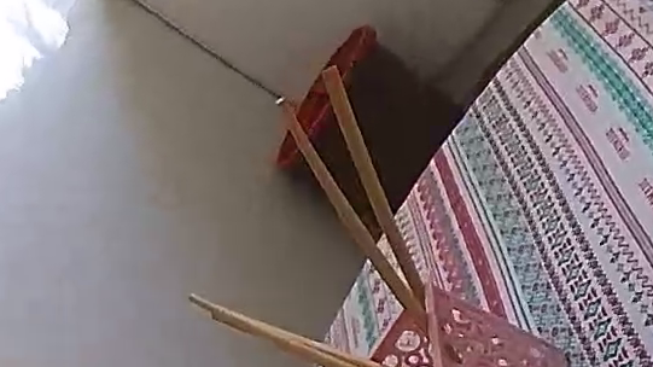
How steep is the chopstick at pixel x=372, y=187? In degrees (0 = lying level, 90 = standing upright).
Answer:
53 degrees
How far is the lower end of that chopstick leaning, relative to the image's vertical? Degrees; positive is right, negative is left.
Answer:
22
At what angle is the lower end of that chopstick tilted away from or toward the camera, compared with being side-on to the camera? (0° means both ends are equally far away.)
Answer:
7 degrees away from the camera
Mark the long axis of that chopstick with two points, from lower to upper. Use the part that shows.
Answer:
x=426, y=306 and x=327, y=65
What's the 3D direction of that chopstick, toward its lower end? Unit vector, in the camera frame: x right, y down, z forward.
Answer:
(0.43, 0.90, 0.09)
